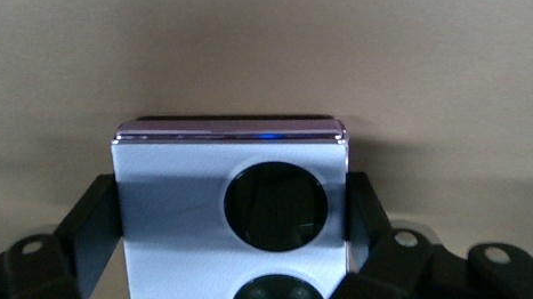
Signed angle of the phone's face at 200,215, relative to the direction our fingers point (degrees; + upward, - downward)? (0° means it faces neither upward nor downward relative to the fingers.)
-3
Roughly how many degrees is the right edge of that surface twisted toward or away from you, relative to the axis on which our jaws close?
toward me by 6°
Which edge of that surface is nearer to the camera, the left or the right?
the right edge
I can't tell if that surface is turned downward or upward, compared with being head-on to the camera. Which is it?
downward
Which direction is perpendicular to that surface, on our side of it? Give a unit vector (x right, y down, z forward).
x=-0.09, y=0.42, z=-0.90
